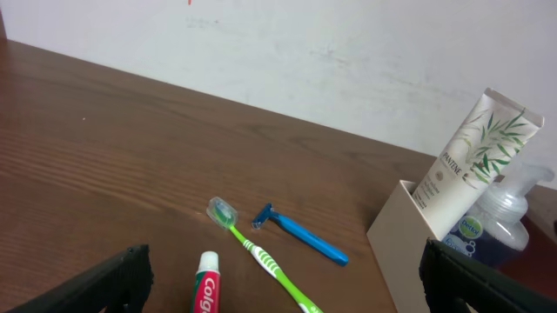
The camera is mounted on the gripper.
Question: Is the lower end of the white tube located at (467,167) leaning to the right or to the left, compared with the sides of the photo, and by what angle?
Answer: 37 deg to the left

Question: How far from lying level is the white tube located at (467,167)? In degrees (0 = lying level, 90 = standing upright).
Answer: 87 deg

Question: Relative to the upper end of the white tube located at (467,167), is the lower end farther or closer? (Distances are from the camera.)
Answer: farther

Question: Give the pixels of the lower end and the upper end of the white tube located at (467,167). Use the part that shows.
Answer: (422,226) and (519,99)

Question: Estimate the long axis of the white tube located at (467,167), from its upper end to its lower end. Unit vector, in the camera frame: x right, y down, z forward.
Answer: [-0.29, 0.83, 0.48]

